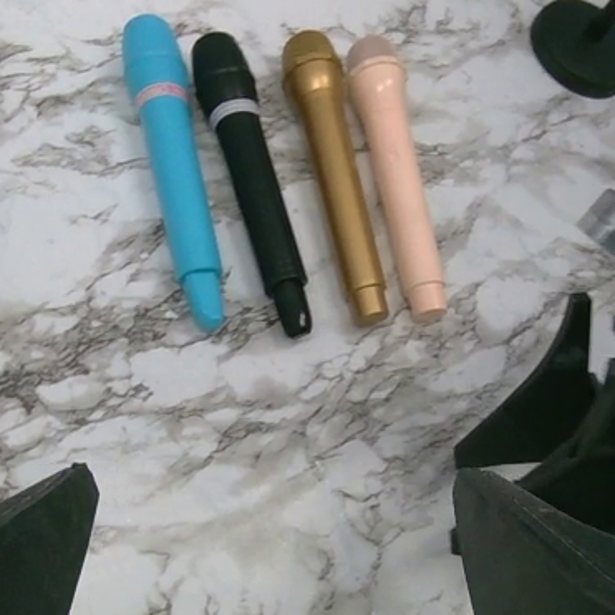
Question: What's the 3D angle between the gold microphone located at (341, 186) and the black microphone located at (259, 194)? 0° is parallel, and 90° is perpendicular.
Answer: 6 degrees.

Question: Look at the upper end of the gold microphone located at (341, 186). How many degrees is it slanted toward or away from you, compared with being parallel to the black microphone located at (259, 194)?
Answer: 3 degrees away.

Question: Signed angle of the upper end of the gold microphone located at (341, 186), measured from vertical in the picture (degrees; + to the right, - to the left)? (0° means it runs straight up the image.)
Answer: -13

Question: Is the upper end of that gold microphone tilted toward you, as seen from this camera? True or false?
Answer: False.

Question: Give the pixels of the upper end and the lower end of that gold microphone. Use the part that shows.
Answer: (305, 31) and (373, 324)

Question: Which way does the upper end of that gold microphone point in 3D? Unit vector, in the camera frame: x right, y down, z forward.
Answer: x=-0.19, y=-0.92, z=0.34

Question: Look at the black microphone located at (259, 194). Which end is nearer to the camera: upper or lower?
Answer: Lower.

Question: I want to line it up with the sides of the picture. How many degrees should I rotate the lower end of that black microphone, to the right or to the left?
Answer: Turn it 17 degrees left.

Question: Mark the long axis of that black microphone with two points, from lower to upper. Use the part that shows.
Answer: (303, 334) and (209, 33)

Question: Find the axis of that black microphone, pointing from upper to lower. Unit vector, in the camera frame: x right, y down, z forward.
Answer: x=0.29, y=0.91, z=-0.30

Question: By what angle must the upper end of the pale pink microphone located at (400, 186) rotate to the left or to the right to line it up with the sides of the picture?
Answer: Turn it 13 degrees right.

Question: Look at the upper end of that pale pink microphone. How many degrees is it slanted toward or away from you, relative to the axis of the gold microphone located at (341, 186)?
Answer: 0 degrees.

